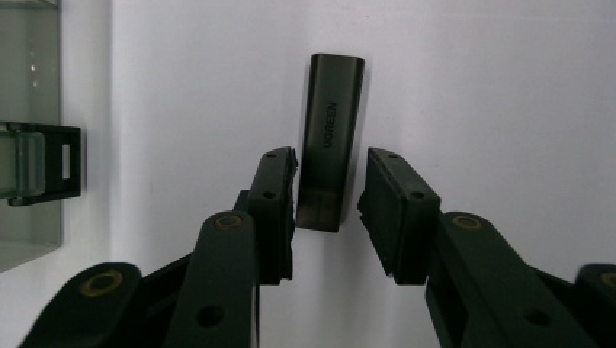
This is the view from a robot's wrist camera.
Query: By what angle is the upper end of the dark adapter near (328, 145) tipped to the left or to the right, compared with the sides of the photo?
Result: Right by 7 degrees
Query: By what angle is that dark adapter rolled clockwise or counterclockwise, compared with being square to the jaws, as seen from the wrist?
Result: CW by 6 degrees
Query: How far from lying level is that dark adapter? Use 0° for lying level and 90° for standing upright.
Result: 4 degrees
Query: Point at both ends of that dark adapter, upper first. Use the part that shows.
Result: (339, 55) and (317, 230)
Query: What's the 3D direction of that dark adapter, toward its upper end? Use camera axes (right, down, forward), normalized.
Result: (0.11, -0.98, -0.17)
